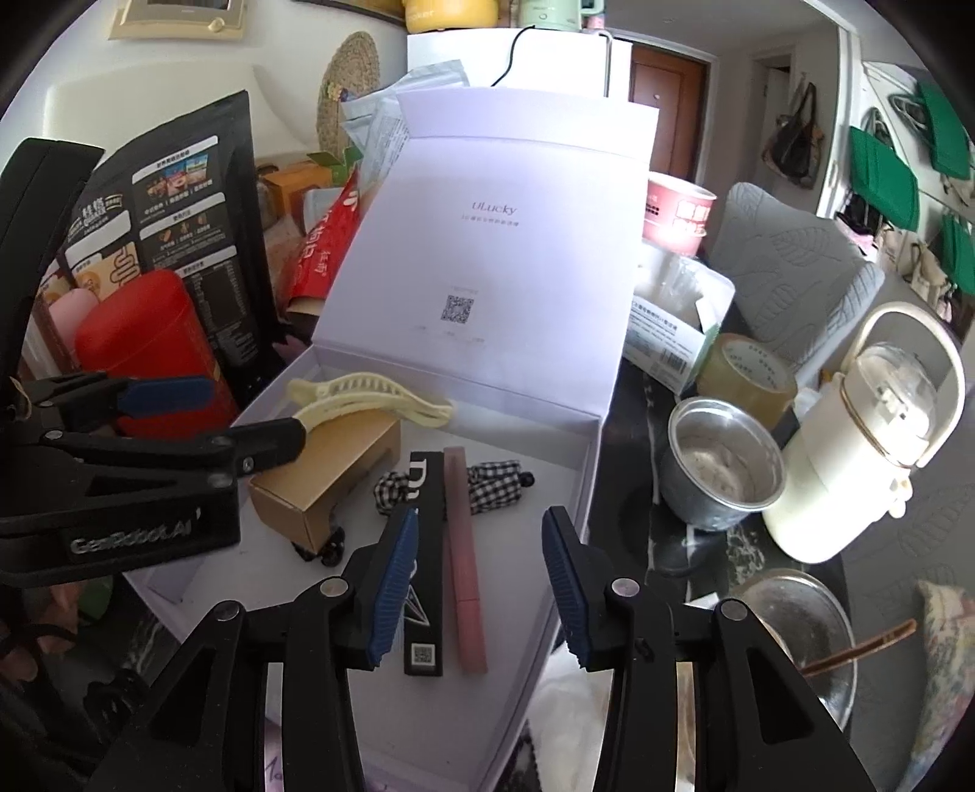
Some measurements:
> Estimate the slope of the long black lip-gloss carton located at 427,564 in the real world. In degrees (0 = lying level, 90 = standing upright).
13°
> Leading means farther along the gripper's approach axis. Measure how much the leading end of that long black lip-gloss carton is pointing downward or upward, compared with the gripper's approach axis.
Up by 44°
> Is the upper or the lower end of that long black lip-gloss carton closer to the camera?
Lower
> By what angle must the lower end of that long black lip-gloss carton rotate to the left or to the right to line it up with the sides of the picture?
Turn it right by 2°
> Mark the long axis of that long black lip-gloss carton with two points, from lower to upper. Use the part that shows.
425,675 and 432,451
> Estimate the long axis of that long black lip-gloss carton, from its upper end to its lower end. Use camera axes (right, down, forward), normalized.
x=0.01, y=0.82, z=-0.56
